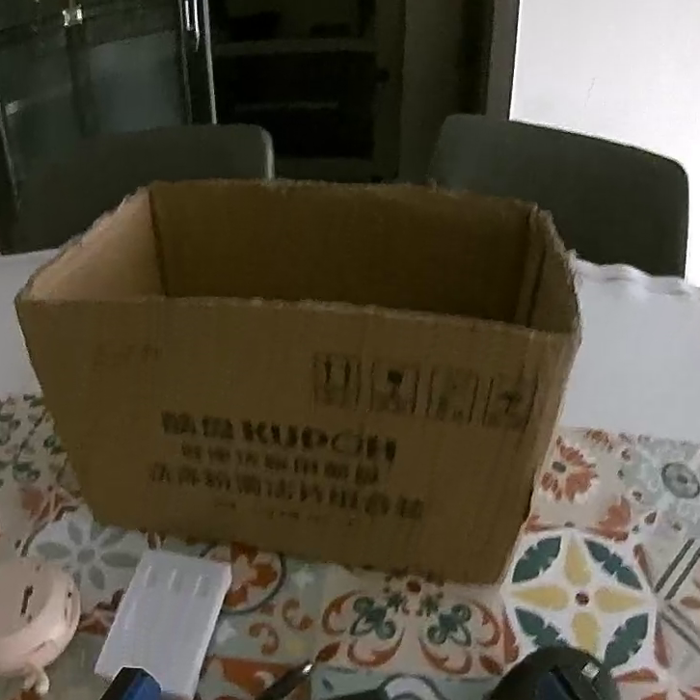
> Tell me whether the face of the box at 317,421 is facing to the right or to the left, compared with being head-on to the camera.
left
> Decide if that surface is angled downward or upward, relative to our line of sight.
down
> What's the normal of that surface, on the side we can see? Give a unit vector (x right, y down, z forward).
(-0.18, 0.55, -0.82)
